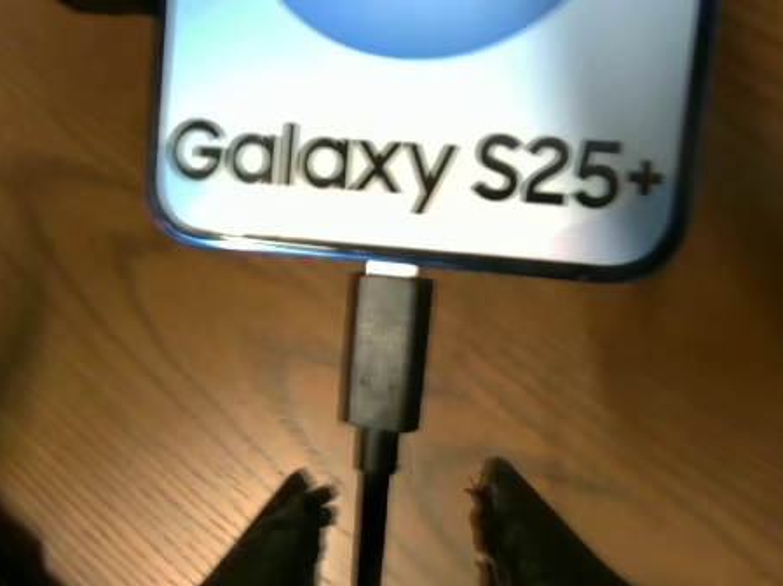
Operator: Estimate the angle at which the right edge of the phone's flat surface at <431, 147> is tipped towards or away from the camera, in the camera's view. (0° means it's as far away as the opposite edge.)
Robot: 2 deg towards the camera
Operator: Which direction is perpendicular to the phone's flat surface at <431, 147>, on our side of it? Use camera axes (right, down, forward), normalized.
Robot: [-0.10, 0.03, -0.99]
